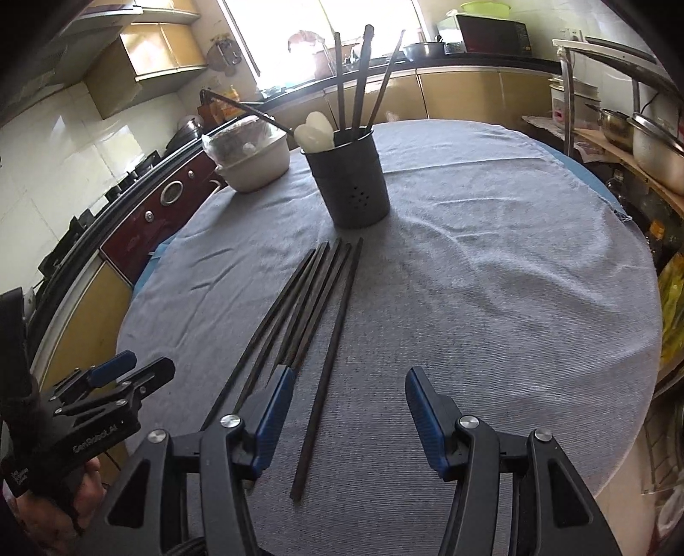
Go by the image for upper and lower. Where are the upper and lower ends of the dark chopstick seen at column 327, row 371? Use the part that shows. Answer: column 360, row 238 and column 294, row 501
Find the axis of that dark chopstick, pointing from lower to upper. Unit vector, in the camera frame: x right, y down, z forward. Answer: (0.21, -0.74, 0.64)
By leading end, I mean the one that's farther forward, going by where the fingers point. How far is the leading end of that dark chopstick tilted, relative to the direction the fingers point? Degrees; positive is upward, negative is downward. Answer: 39
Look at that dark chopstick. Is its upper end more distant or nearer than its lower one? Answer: More distant
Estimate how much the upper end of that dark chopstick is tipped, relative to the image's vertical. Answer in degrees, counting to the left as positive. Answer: -14
